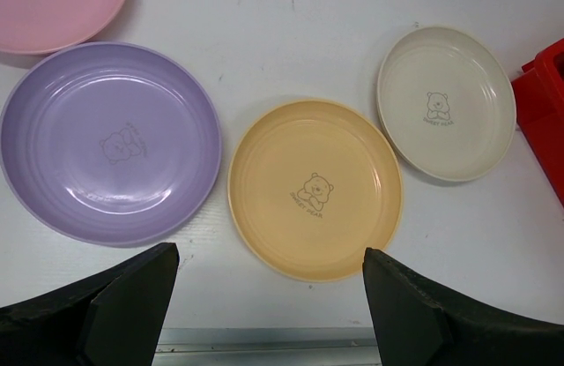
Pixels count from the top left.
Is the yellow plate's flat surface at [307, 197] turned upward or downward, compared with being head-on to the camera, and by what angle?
Up by 8 degrees
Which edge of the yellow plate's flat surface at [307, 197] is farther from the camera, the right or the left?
Right
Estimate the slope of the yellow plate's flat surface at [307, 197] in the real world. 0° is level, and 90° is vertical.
1 degree
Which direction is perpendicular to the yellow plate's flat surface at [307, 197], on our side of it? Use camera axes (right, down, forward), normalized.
[0.23, -0.17, -0.96]
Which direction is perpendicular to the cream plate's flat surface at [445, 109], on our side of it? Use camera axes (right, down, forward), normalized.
[0.22, -0.18, -0.96]
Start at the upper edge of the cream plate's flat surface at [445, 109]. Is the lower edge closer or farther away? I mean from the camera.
Closer
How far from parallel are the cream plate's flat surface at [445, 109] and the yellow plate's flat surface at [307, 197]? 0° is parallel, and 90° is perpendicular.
1 degree
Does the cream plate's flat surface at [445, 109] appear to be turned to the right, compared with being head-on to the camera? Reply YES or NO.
YES
